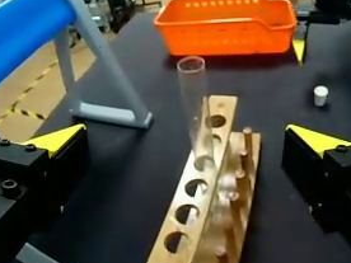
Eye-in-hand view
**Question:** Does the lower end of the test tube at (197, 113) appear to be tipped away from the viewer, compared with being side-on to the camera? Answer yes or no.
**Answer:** Yes.

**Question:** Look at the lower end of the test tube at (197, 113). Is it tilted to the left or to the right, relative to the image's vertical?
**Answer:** To the right.

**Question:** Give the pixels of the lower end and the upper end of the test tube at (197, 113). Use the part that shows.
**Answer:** (207, 170) and (188, 56)

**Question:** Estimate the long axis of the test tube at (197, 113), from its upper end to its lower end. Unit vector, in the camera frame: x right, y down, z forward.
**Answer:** x=0.17, y=0.66, z=0.73

